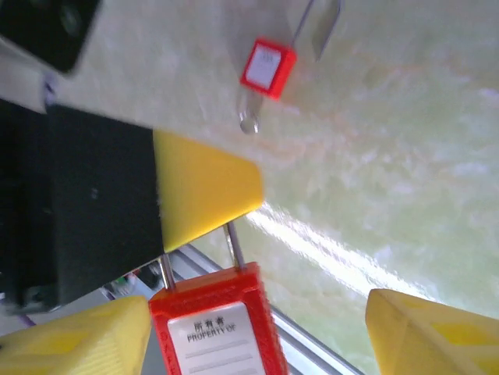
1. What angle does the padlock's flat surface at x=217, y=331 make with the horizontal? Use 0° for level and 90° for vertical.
28 degrees
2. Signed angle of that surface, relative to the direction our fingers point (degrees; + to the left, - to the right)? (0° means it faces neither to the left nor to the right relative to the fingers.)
1
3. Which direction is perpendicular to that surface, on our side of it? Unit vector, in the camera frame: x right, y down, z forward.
x=-0.03, y=0.03, z=-1.00
